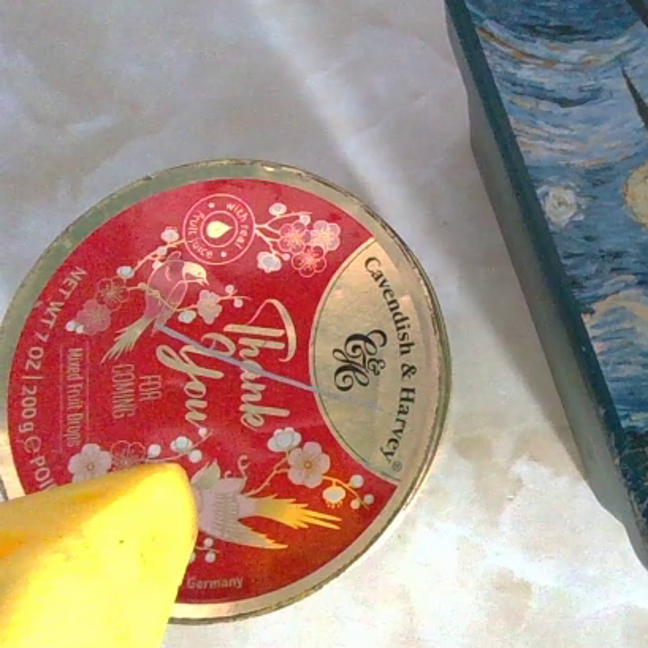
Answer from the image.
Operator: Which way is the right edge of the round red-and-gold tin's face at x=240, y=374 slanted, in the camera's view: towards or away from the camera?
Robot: Towards
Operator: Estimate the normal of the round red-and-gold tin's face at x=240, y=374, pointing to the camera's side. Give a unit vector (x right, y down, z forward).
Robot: x=-0.25, y=-0.12, z=-0.96
